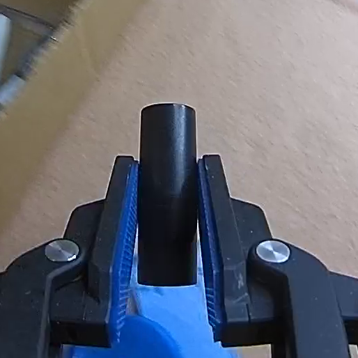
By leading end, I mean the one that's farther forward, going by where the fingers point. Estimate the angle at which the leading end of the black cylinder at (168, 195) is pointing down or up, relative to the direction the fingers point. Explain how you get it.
Ends: upper (170, 103); lower (166, 286)
Axis, lower to upper (right, down, forward): x=0.02, y=-1.00, z=0.10
Fingers: x=-0.03, y=-0.51, z=0.86
Result: up by 54°
